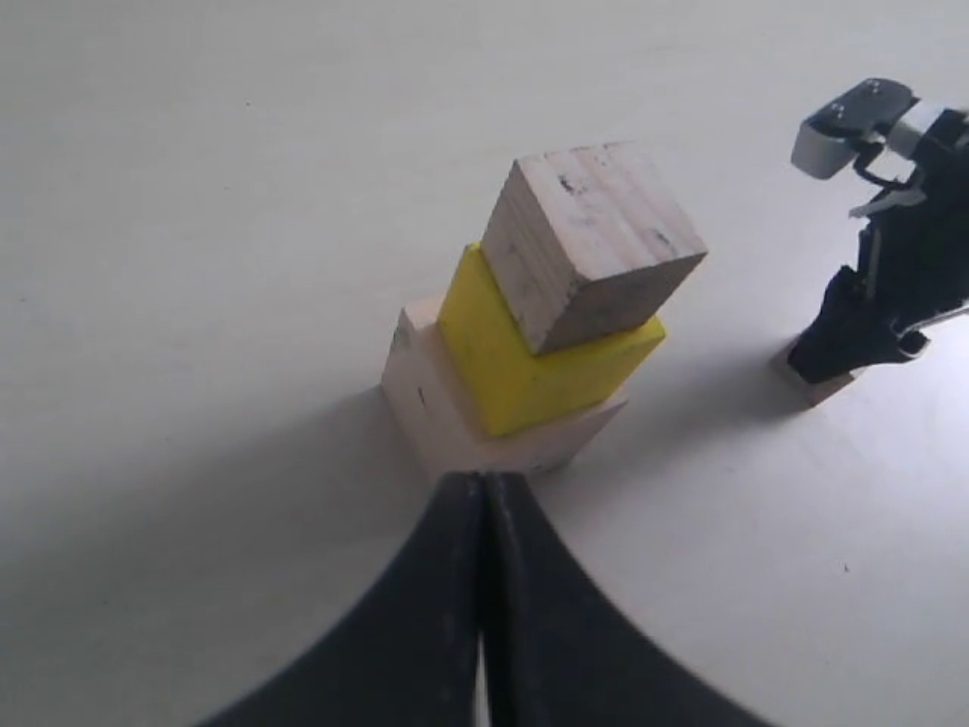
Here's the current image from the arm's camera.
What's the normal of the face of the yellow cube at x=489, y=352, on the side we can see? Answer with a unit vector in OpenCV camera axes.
x=-0.87, y=0.29, z=-0.41

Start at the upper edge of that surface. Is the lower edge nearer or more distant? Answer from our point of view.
More distant

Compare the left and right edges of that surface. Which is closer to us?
The right edge

